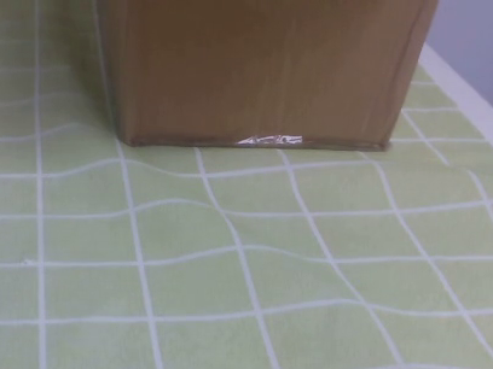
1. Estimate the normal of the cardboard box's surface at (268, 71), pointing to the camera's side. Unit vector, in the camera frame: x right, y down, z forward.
x=0.19, y=0.58, z=-0.79
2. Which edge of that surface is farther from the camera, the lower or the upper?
Lower.
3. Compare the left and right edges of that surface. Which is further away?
Right.
